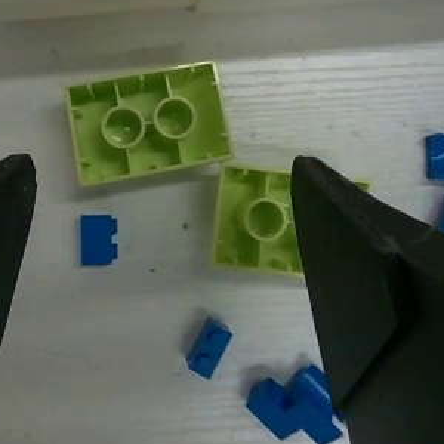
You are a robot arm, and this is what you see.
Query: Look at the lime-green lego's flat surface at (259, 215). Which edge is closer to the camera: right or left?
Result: the left edge
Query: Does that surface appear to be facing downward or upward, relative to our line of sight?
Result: downward
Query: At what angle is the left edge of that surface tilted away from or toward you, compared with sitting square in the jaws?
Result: toward me by 4 degrees
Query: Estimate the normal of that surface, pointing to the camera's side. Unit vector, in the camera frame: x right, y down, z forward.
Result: (0.12, 0.17, -0.98)
